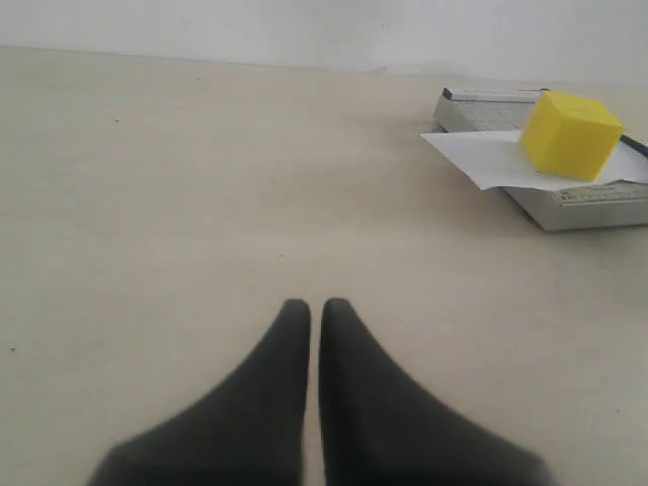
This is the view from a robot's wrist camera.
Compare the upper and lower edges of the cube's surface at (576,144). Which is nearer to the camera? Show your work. Normal (right, down, forward): x=-0.02, y=0.63, z=-0.78
Result: Upper
